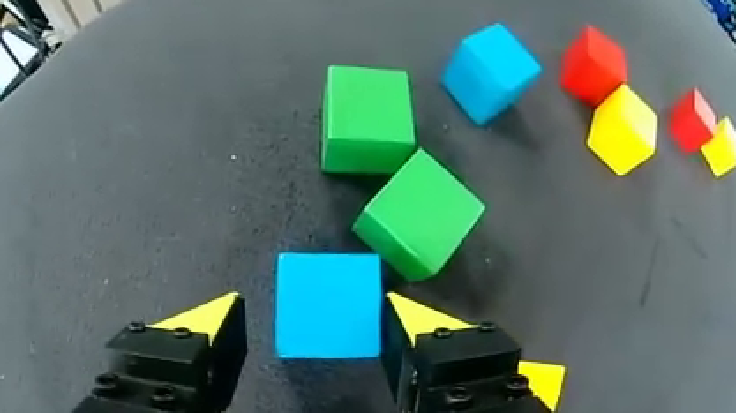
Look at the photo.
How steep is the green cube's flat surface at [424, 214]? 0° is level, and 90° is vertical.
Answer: 2 degrees.
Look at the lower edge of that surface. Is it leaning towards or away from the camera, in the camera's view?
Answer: Towards.
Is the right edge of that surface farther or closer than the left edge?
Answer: Farther.
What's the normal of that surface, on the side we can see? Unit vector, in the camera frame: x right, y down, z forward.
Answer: (0.18, -0.26, -0.95)
